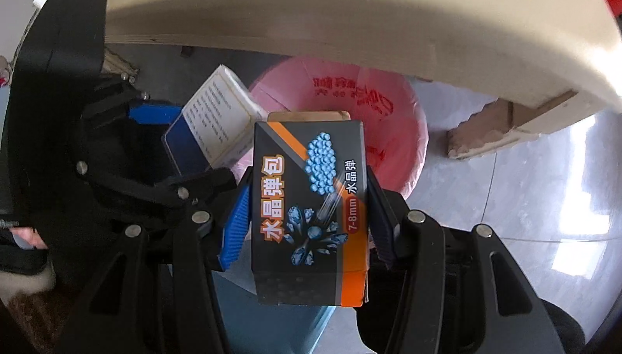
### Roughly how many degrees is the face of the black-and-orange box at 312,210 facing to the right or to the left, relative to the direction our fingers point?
to the left by 3 degrees

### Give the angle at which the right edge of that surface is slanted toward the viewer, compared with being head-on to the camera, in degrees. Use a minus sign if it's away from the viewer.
1

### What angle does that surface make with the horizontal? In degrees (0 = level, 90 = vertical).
11 degrees

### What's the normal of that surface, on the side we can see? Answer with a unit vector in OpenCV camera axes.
(-0.03, -0.12, -0.99)

